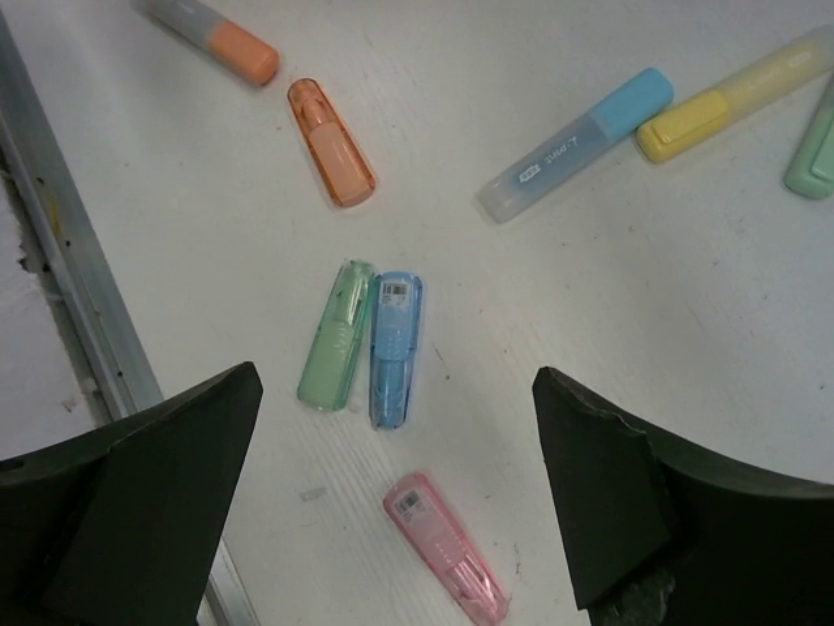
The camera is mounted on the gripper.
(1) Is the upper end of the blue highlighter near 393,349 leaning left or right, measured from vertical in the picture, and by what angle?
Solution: 6° right
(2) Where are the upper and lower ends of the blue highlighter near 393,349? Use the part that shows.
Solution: 401,272 and 384,428
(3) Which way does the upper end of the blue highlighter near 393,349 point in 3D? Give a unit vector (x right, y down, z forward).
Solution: x=0.10, y=-0.99, z=0.10
